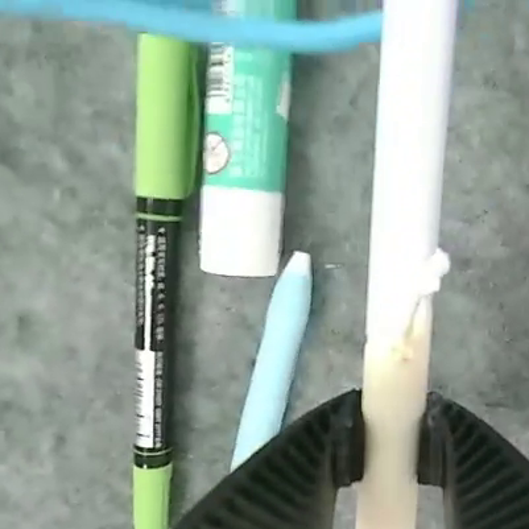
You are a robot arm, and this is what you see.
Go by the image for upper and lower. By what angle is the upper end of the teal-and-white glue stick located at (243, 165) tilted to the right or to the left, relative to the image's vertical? 4 deg to the right
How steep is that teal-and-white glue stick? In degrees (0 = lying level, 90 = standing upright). 4 deg
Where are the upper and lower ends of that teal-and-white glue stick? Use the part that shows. (251, 44) and (236, 276)
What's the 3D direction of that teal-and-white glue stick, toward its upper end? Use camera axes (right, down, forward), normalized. [0.08, -1.00, -0.02]
